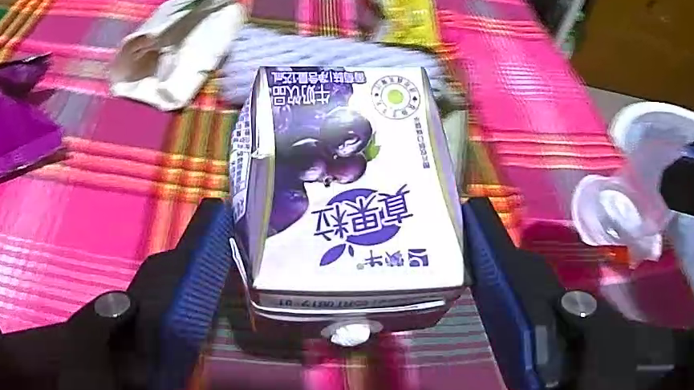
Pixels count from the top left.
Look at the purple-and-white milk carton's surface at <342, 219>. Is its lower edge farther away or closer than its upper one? Closer.
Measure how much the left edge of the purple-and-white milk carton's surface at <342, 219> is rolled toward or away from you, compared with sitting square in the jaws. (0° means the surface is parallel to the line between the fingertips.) Toward by 4 degrees.
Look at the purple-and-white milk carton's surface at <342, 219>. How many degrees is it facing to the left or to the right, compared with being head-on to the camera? Right by 5 degrees.
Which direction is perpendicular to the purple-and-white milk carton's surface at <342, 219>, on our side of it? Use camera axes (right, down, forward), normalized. [0.08, -0.60, -0.80]
